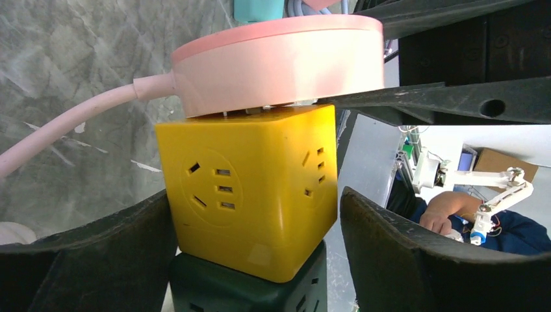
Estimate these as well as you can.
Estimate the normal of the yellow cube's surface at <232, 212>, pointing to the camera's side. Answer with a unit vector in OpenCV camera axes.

[-0.42, 0.25, -0.87]

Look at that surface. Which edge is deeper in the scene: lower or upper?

lower

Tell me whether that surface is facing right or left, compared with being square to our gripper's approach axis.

left

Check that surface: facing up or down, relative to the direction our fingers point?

up

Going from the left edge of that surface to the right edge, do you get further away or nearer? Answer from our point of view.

nearer

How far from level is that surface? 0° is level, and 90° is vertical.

78°

